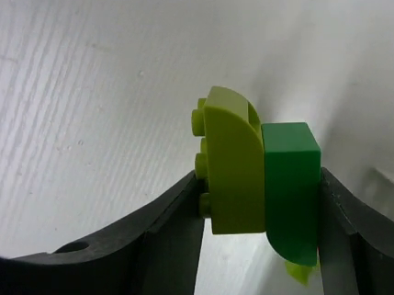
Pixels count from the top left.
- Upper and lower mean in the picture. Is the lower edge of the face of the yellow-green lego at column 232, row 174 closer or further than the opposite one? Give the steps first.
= Normal (right, down, forward): (-0.08, 0.31, -0.95)
Result: Further
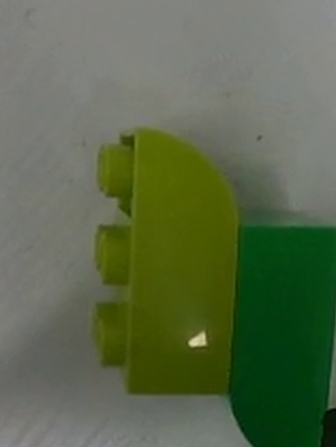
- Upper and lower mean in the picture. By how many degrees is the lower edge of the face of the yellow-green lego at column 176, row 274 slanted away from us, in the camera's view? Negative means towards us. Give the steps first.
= Normal (right, down, forward): (0.10, 0.04, -0.99)
Result: 6
